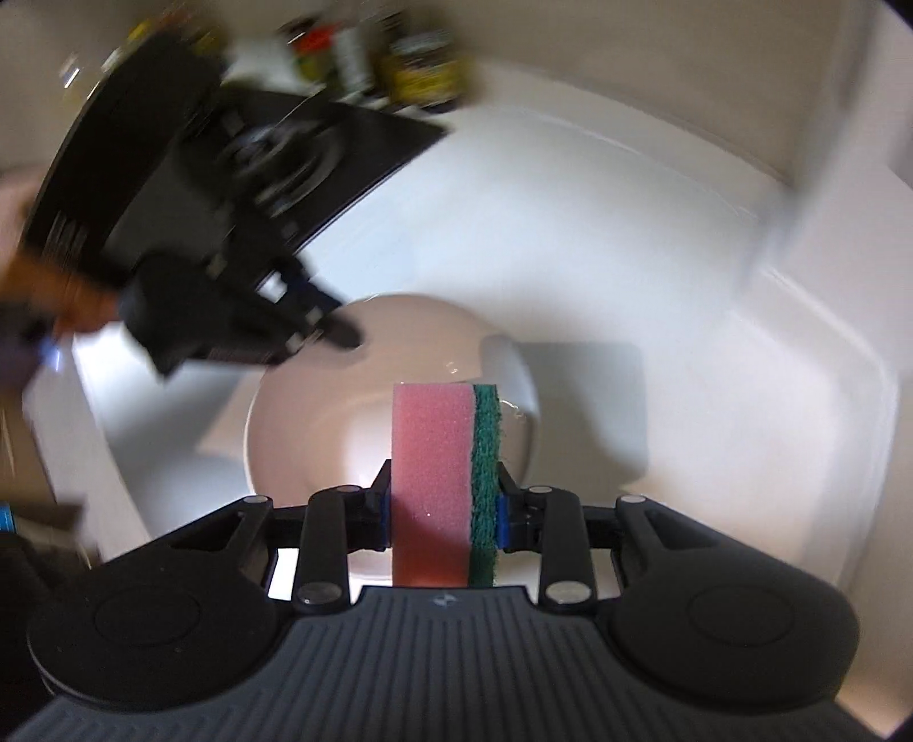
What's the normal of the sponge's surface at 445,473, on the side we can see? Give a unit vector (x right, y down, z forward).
[0.02, -0.29, -0.96]
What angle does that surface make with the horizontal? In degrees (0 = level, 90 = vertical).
12°
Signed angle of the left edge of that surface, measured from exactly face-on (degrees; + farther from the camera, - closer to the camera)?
0
